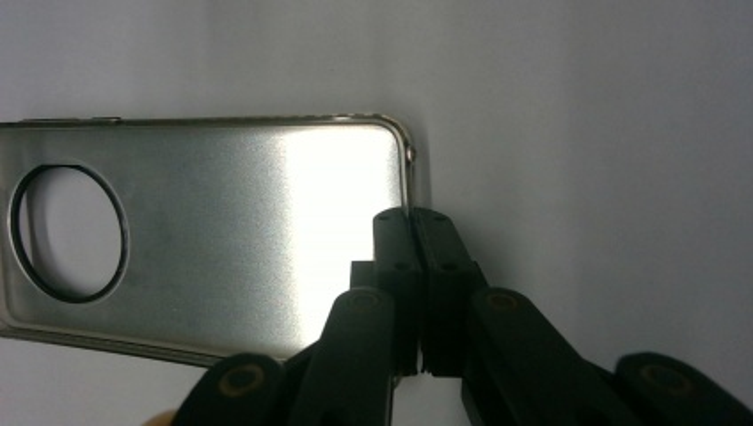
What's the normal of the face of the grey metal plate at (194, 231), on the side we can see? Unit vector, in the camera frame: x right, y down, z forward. [-0.27, 0.15, -0.95]
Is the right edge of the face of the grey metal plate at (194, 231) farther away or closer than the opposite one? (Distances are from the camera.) closer
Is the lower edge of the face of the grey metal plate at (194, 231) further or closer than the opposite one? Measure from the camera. further
